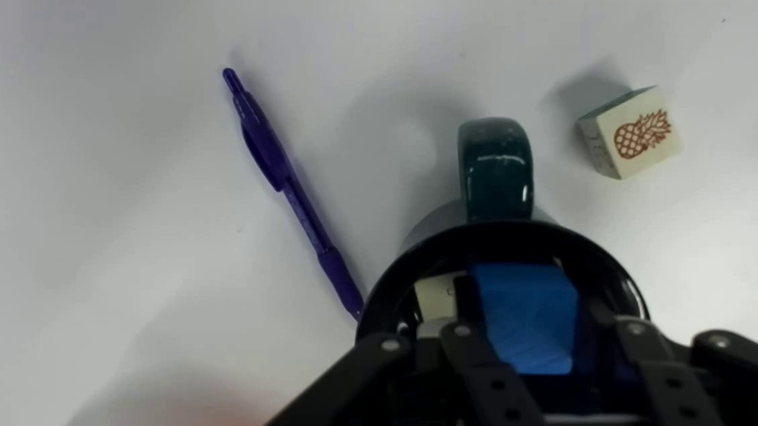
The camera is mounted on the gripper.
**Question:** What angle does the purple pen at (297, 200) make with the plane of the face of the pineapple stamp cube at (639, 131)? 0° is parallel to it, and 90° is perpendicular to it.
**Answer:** 1°

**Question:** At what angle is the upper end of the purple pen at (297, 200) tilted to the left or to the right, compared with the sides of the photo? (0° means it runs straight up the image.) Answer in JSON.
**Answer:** {"direction": "left", "degrees": 30}

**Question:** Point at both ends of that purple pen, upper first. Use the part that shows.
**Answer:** (222, 70) and (363, 316)

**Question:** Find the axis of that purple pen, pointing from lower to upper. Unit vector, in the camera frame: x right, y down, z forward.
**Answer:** x=-0.46, y=-0.88, z=-0.11

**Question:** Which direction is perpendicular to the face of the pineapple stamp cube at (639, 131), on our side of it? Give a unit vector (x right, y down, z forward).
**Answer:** x=-0.18, y=0.19, z=-0.97

